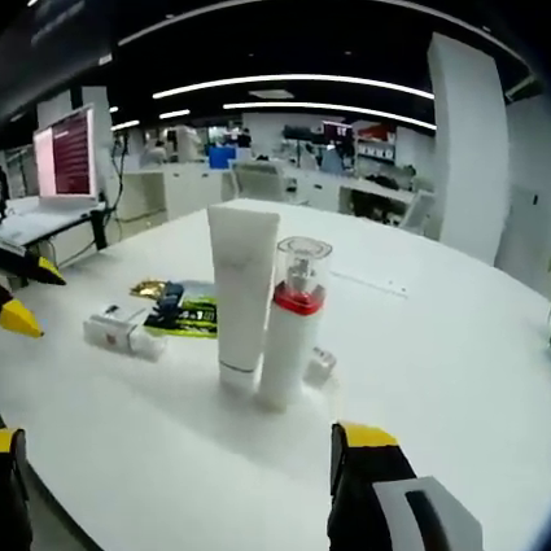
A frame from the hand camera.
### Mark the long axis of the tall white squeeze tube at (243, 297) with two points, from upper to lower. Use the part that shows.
(241, 204) and (239, 389)

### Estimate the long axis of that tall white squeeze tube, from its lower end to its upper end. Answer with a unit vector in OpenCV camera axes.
[0.05, -0.93, -0.37]

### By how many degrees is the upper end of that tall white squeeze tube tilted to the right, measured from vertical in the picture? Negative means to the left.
0

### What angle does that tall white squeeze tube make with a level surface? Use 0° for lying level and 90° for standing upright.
85 degrees

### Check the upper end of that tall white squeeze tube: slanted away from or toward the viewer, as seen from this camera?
Toward

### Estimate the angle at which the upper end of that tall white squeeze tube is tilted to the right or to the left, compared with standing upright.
Left by 2 degrees

